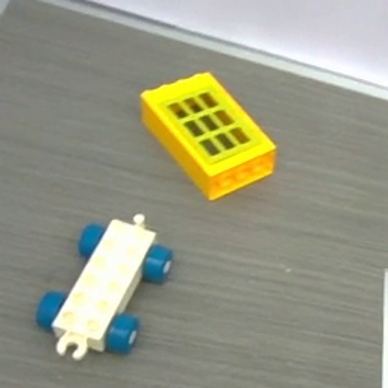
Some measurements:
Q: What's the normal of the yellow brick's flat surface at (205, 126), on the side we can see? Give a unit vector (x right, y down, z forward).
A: (0.02, -0.62, -0.78)
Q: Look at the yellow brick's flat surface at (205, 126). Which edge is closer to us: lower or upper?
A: lower
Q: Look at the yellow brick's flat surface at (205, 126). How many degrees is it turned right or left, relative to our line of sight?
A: right by 3 degrees
